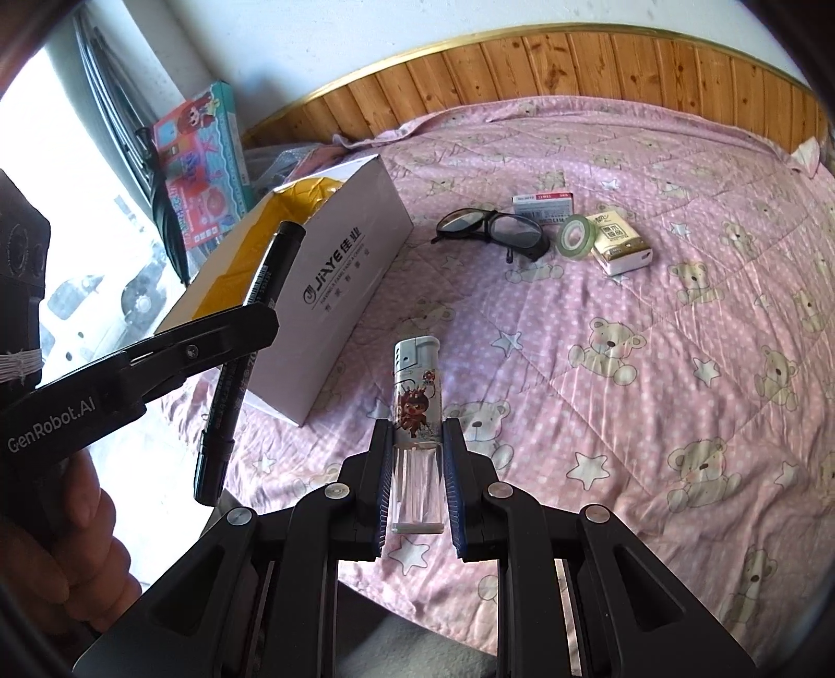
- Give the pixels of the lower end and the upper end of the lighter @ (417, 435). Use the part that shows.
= (418, 533) and (417, 336)
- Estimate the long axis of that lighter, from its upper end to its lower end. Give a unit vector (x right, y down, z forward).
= (0.01, 0.84, -0.54)
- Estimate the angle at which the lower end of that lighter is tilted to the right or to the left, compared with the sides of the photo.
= 0°.
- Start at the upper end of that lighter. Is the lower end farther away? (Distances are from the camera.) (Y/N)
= N
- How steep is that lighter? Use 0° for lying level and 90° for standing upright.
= 5°.
